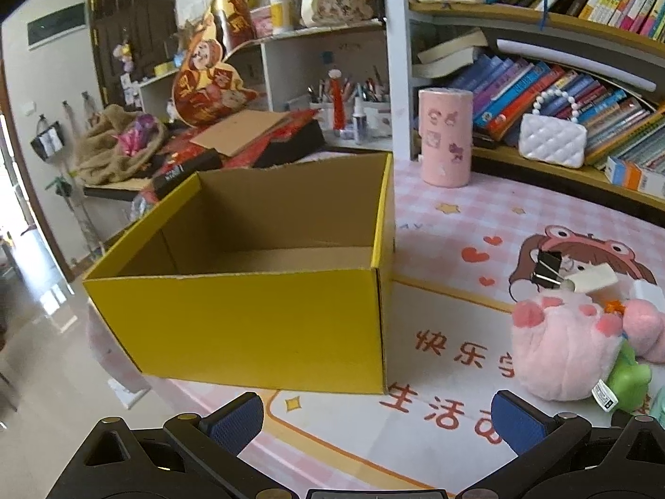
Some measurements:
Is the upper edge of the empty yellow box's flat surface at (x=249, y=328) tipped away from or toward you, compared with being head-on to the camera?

Toward me

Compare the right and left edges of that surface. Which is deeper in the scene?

The left edge

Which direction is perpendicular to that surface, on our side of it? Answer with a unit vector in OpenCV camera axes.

(-0.15, 0.54, -0.83)

